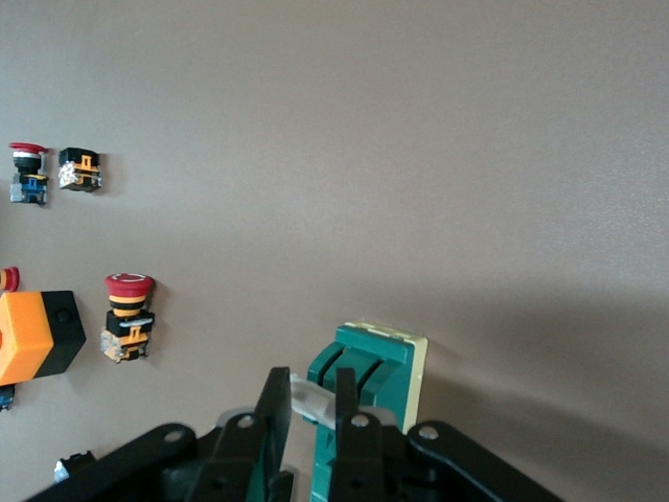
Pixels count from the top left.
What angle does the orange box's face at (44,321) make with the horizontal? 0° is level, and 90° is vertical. 90°.
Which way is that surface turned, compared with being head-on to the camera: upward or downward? Up.
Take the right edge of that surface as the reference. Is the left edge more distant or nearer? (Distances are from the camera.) Nearer.
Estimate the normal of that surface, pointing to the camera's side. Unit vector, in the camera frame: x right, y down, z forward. x=0.66, y=-0.61, z=-0.44
